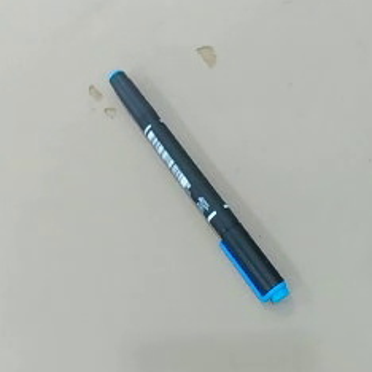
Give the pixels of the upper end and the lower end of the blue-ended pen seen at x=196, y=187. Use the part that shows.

x=113, y=72 and x=279, y=301

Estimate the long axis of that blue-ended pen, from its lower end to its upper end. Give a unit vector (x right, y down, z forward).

[-0.55, -0.76, 0.35]

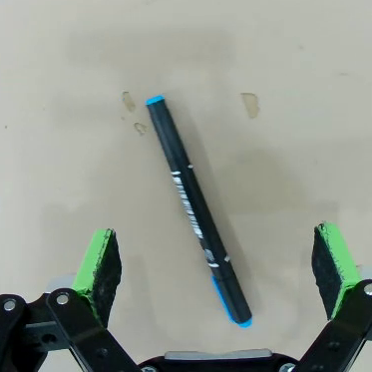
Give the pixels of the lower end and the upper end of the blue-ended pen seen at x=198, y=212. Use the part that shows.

x=245, y=327 and x=153, y=97

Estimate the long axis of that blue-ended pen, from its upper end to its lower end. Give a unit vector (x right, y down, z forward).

[0.35, 0.91, 0.24]

